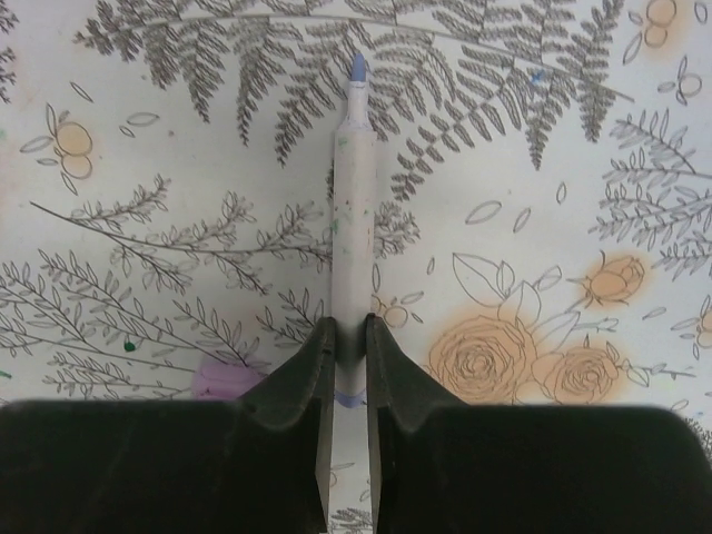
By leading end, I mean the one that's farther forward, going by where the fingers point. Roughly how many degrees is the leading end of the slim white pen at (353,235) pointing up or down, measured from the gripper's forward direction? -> up by 56°
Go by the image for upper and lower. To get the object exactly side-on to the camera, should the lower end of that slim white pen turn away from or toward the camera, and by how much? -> turn it toward the camera by 14°
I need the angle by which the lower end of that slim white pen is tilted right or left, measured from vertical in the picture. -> left by 2°
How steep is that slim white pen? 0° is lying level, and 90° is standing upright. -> 2°
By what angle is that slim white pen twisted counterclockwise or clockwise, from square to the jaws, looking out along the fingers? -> clockwise by 2°
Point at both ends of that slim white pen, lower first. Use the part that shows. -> (347,406) and (359,54)
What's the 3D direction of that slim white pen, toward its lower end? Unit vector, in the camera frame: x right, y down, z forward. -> x=-0.03, y=0.96, z=0.27
